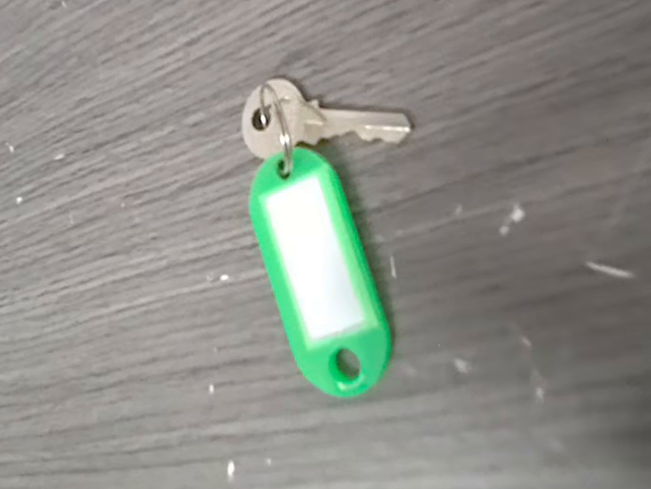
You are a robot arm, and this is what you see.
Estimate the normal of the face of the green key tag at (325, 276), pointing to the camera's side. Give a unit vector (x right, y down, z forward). x=-0.51, y=0.12, z=-0.85
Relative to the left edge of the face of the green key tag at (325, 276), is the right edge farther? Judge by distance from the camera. nope
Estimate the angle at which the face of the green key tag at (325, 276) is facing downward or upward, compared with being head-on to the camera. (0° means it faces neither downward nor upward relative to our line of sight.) down by 10°
